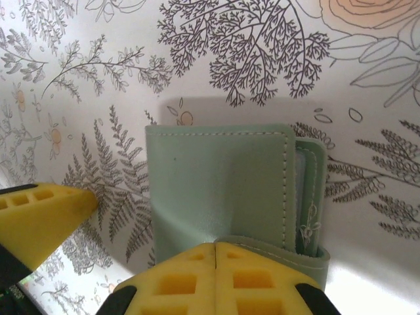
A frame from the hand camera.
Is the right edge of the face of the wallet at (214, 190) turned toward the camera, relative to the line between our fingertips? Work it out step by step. Normal (right, down, forward): [-0.57, 0.14, -0.81]
Line between the fingertips: [1.00, -0.02, -0.01]
Result: Yes.
